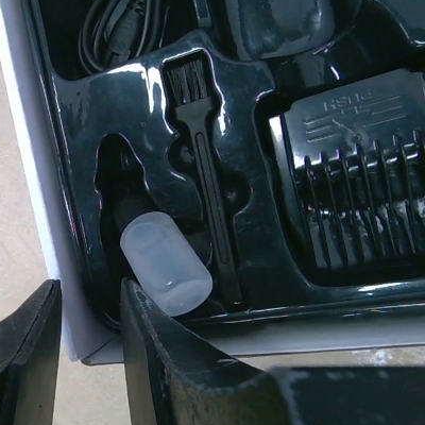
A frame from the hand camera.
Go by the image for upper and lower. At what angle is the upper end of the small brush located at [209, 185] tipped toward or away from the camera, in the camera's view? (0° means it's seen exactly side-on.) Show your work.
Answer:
Ends: upper [184, 62]; lower [233, 303]
Axis, lower to upper (right, down, forward): x=-0.20, y=-0.98, z=0.01
Result: 4 deg away
